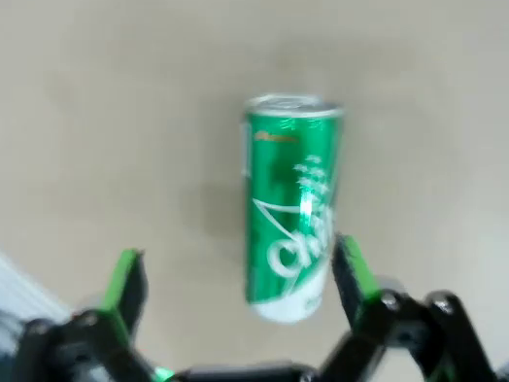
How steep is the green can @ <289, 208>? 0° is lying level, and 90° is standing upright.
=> 3 degrees
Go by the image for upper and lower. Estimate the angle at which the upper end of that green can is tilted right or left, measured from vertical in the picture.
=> 0 degrees
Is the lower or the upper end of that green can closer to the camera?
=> The upper end
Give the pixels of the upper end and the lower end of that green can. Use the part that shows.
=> <286, 94> and <288, 322>
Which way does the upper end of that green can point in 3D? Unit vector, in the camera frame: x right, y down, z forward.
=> x=-0.05, y=-0.93, z=-0.37
